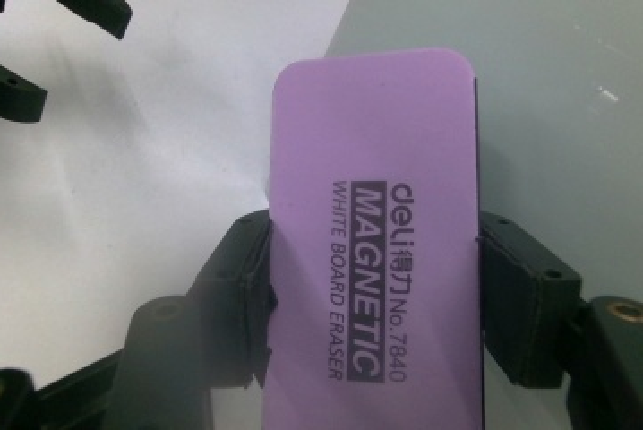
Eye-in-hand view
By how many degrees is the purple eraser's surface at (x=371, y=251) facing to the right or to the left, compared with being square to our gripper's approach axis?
left by 12°

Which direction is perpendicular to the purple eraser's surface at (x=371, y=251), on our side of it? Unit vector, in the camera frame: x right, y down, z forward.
x=-0.21, y=-0.15, z=-0.97

